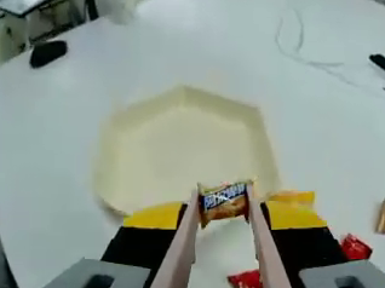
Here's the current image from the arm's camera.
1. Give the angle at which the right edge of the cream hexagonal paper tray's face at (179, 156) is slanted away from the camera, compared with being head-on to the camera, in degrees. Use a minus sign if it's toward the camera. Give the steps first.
Normal (right, down, forward): (-0.08, -0.61, -0.79)
Result: -8
